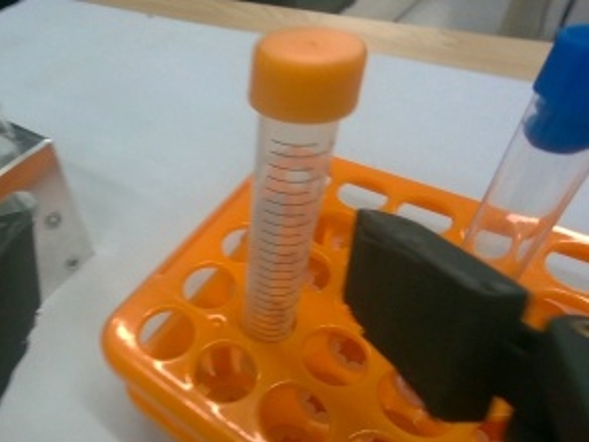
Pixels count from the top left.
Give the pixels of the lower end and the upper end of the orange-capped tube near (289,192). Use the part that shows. (263,340) and (316,29)
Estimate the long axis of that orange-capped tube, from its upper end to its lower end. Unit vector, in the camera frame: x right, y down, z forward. x=-0.13, y=0.74, z=0.66
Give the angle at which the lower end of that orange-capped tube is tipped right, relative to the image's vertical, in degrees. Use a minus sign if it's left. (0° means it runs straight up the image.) -10
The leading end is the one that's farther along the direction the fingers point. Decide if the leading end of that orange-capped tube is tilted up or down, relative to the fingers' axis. Down
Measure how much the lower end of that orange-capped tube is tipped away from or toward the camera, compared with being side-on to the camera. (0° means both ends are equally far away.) Away from the camera by 43 deg
